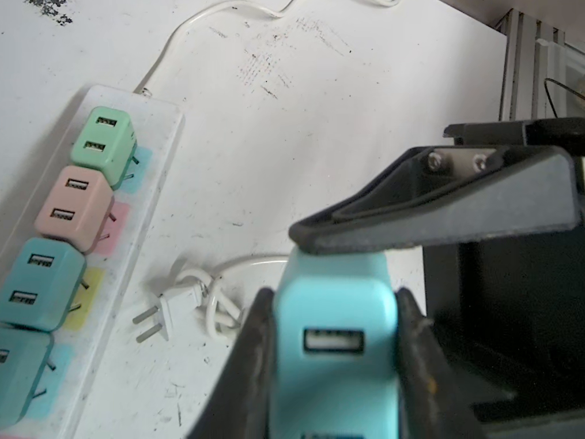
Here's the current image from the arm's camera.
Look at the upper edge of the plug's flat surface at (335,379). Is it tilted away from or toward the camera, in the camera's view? toward
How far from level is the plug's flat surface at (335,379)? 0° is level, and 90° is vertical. 32 degrees
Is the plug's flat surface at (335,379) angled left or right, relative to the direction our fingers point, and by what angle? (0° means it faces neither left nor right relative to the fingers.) 1 degree right
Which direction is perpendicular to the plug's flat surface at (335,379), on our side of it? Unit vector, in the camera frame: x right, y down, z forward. x=-0.07, y=0.24, z=-0.97
